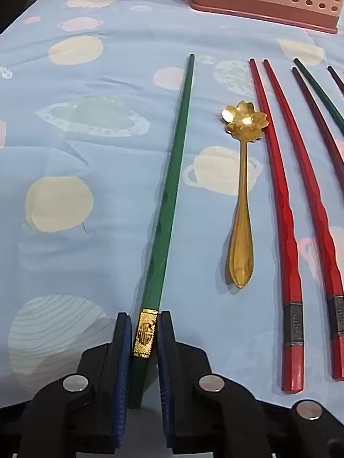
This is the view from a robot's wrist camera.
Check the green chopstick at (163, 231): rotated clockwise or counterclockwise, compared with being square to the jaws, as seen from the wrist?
Clockwise

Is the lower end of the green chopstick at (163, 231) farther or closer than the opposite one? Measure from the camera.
Closer

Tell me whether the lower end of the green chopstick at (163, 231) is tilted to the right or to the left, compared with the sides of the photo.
To the left

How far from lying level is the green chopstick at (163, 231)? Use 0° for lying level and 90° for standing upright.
0 deg

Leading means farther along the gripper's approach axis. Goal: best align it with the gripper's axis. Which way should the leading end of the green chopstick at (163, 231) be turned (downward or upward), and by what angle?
Turn it downward by 47 deg

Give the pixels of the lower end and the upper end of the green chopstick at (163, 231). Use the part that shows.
(131, 407) and (191, 54)

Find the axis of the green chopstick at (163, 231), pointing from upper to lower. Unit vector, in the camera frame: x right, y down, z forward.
(-0.13, 0.85, -0.51)

